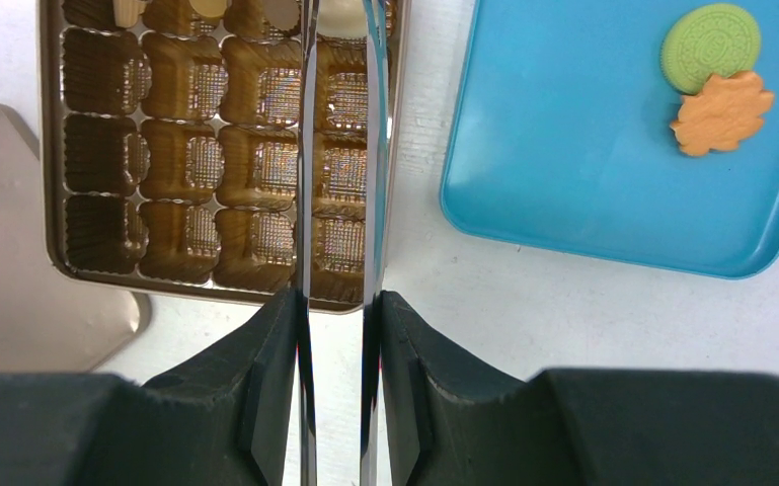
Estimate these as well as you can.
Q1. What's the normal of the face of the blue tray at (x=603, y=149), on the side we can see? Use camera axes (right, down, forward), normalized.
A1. (-0.03, 0.16, -0.99)

